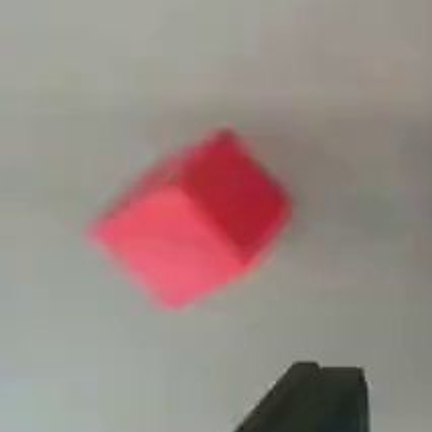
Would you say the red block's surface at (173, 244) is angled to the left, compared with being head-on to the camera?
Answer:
Yes.
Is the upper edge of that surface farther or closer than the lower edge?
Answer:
Closer.
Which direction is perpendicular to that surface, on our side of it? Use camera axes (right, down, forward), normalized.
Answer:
[-0.41, 0.52, -0.75]
